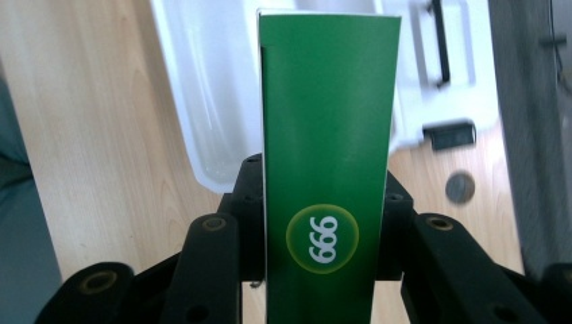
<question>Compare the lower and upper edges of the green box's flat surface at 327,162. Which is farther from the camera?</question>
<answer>Lower</answer>
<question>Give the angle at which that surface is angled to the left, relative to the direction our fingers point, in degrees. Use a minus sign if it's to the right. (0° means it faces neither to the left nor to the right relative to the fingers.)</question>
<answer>0</answer>
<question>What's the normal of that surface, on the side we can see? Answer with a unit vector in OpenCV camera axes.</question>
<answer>x=0.00, y=0.28, z=-0.96</answer>
